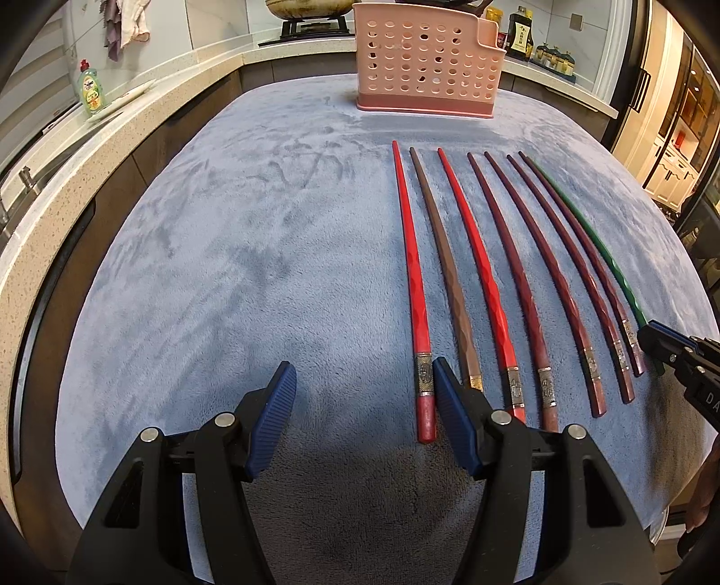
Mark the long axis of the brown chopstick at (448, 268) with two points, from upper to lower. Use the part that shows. (412, 147) and (473, 392)
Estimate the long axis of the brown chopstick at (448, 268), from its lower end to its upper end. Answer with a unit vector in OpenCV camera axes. [-0.01, -0.84, 0.55]
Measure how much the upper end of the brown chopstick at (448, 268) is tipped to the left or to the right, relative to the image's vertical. 14 degrees left
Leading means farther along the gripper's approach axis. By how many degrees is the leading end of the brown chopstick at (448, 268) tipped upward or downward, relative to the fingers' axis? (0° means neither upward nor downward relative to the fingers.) 42 degrees up
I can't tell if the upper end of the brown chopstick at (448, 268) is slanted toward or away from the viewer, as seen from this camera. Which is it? away
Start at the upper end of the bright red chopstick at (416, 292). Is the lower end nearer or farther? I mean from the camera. nearer
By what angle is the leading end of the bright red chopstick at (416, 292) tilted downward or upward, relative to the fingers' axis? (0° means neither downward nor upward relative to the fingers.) 42 degrees up
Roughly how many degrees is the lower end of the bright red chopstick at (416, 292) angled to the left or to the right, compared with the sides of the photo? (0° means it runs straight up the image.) 6 degrees right
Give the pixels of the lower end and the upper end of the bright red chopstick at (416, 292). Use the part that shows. (427, 444) and (393, 140)
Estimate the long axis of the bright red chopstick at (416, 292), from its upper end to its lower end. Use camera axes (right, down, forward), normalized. [-0.02, 0.84, -0.54]
